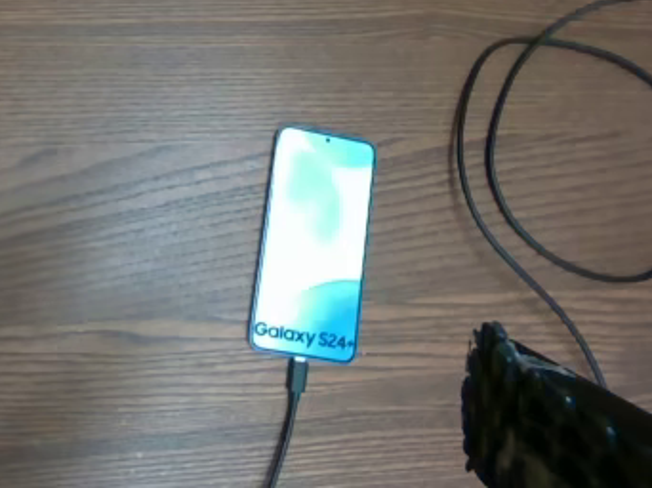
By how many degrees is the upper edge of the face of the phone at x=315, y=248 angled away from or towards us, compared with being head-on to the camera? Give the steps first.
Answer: Normal (right, down, forward): (0.35, -0.06, -0.94)
Result: away by 3 deg
